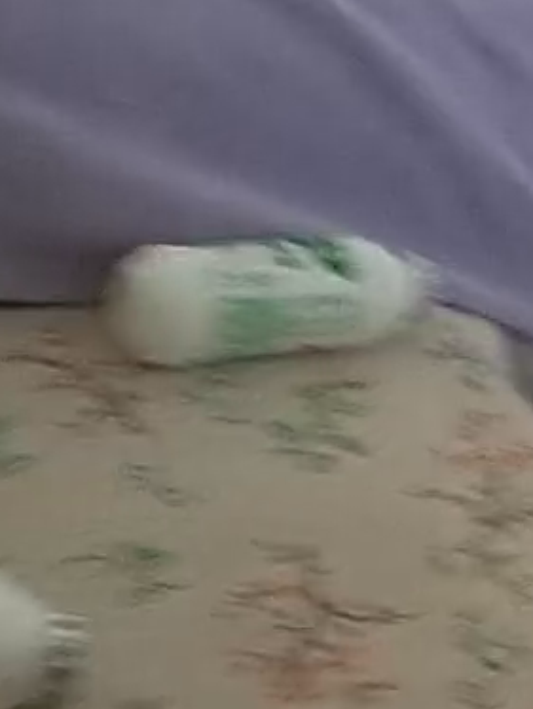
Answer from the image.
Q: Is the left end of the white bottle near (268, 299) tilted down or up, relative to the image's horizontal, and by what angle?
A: 6 degrees down.
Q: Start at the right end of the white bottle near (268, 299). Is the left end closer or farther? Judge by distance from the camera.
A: Closer.
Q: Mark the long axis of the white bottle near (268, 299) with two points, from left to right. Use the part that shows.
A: (105, 317) and (429, 284)
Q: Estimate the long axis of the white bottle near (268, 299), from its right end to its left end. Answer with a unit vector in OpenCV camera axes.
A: (-0.90, 0.12, -0.43)
